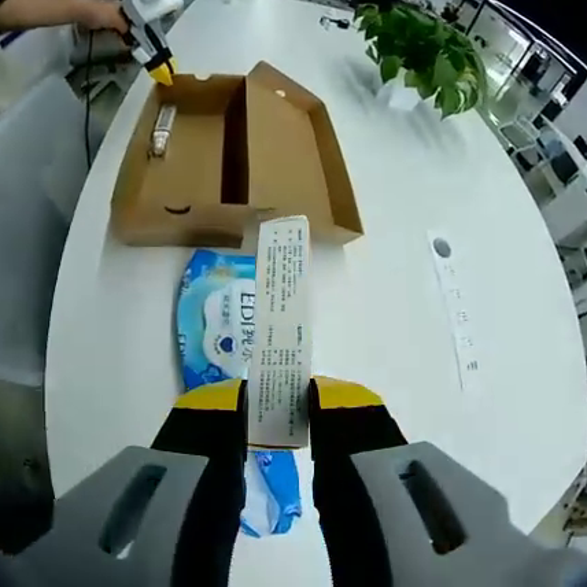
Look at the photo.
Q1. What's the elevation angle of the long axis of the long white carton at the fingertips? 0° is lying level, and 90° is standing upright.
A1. 1 degree

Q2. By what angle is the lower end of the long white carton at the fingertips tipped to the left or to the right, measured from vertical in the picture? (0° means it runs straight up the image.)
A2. to the left by 1 degree

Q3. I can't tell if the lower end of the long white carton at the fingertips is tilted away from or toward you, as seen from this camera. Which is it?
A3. toward me

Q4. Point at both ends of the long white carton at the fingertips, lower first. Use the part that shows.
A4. <278, 449> and <282, 215>

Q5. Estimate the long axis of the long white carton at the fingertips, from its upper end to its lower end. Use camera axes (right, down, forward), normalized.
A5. x=0.00, y=0.93, z=-0.37

